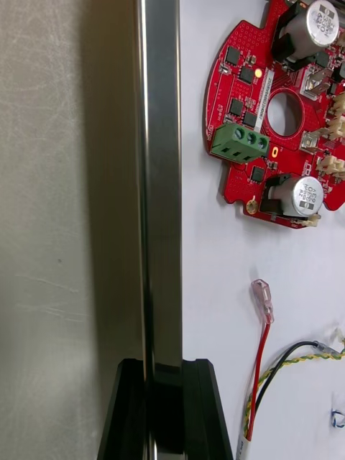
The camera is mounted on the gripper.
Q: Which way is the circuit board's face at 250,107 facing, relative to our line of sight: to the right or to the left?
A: right
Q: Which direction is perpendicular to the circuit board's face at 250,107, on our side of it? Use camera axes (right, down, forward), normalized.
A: [0.34, 0.13, -0.93]
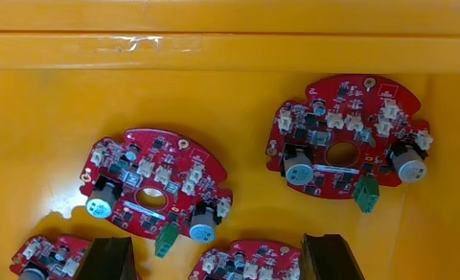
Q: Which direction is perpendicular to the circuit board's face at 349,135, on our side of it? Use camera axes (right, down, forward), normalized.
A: [-0.02, 0.61, -0.79]
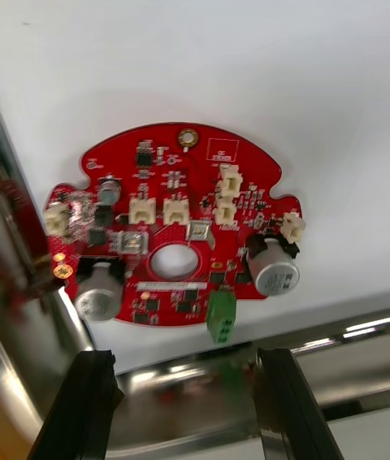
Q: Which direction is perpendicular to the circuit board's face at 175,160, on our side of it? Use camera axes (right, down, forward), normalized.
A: [0.10, 0.57, -0.82]
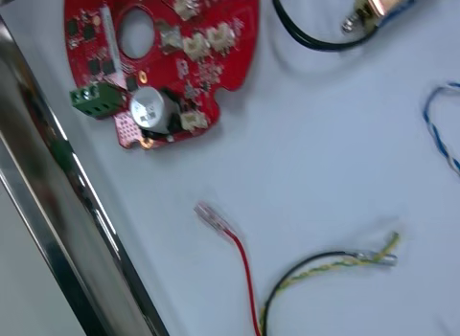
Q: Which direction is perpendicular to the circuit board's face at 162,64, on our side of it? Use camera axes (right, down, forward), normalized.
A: [-0.36, -0.02, -0.93]
